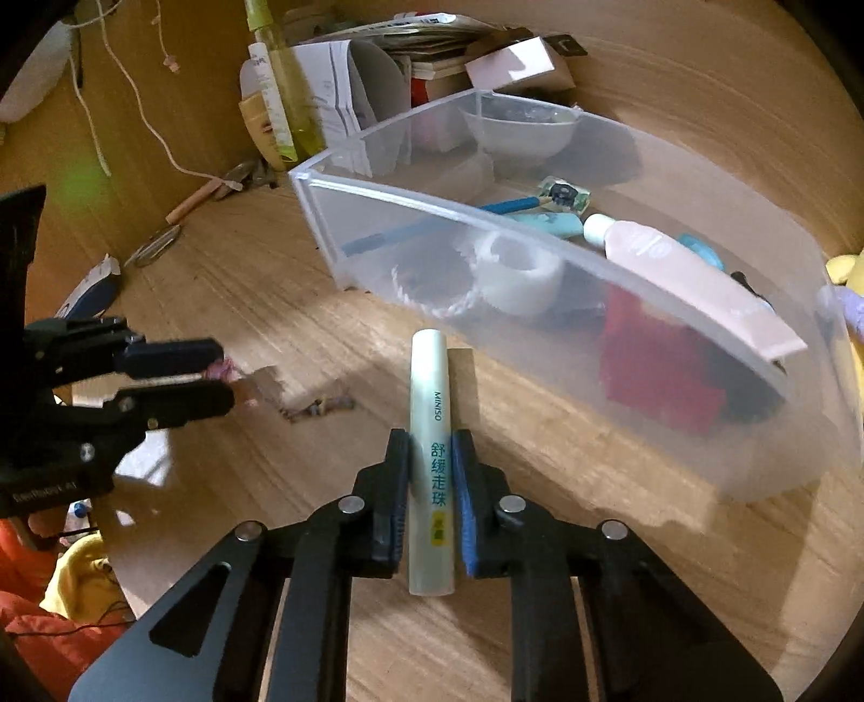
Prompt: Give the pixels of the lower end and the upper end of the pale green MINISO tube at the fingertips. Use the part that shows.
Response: (430, 596) and (431, 329)

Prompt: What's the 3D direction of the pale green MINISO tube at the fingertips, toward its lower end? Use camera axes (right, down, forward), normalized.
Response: x=0.00, y=0.83, z=-0.55

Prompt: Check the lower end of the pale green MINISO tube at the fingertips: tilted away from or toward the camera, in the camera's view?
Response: Toward the camera

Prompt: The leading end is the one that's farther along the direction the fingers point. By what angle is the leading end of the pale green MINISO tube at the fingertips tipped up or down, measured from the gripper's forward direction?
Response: 43 degrees up

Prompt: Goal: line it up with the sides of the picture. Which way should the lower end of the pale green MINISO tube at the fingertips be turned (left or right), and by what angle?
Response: 0 degrees

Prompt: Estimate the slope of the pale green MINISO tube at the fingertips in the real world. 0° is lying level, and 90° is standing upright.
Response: 0 degrees

